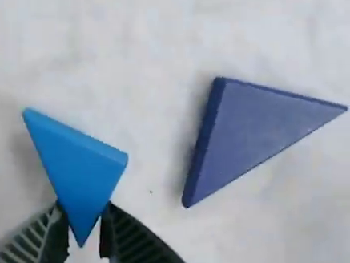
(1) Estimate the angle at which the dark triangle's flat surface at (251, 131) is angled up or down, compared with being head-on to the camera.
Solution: Down by 19 deg
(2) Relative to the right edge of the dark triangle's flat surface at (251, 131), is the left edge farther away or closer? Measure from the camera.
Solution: Closer
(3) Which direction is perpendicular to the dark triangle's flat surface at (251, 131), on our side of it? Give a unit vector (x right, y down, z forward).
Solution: x=0.29, y=0.28, z=-0.91
